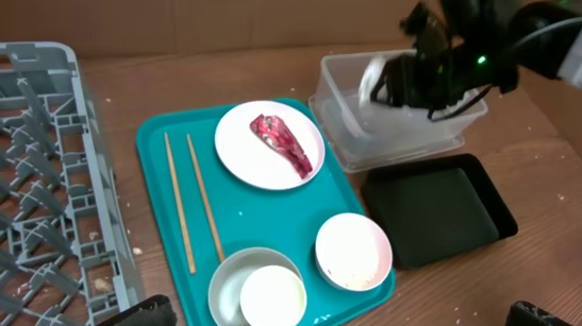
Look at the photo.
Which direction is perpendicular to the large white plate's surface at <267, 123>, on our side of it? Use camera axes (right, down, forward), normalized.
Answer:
x=0.15, y=-0.45, z=-0.88
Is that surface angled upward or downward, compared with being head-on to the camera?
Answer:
up
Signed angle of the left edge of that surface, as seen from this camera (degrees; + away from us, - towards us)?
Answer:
-7
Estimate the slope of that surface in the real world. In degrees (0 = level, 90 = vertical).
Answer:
7 degrees
